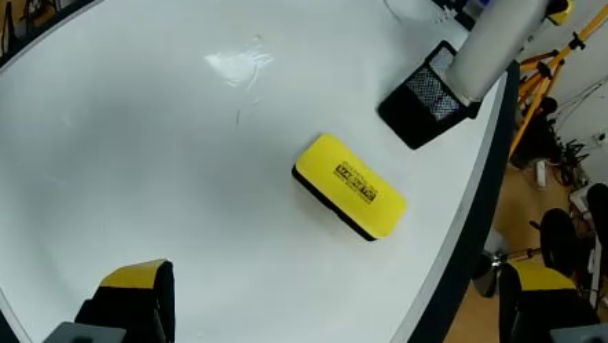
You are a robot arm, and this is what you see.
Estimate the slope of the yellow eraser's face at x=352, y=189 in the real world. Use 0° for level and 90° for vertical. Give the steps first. Normal (right, down, forward): x=0.17, y=-0.34, z=-0.93
Up: x=0.25, y=-0.38, z=-0.89
Result: 6 degrees
